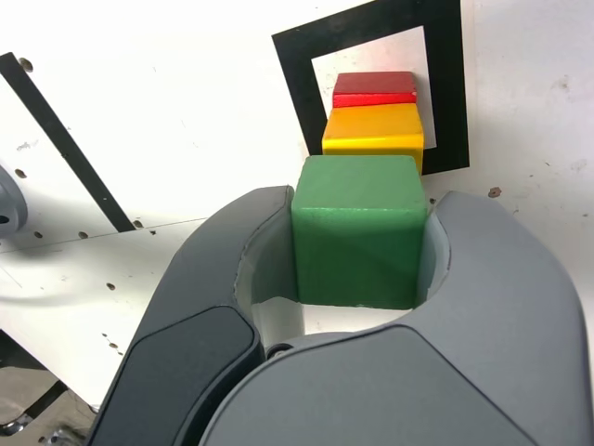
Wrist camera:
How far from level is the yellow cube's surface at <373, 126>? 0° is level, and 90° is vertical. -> 89 degrees
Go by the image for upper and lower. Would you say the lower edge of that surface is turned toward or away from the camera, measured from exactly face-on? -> toward
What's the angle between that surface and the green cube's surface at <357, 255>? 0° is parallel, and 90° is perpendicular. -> 80 degrees
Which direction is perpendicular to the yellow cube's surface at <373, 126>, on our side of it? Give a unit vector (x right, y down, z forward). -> [-0.13, -0.81, -0.57]
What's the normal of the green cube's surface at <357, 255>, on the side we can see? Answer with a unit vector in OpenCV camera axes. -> [-0.18, 0.43, -0.89]
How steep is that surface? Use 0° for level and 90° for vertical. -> 11 degrees
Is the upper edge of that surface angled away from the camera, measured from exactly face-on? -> no
